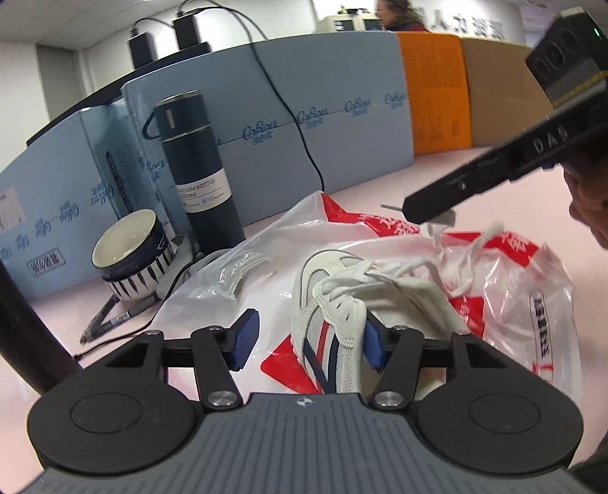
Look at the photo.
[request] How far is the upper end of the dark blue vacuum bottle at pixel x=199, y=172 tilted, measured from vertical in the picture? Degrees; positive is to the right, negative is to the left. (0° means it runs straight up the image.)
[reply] -17
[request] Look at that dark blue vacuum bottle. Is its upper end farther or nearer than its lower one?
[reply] Nearer.
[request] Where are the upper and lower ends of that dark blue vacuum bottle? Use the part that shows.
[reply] x=177, y=94 and x=226, y=250
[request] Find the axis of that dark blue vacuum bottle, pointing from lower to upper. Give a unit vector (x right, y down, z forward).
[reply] (-0.18, -0.84, -0.52)
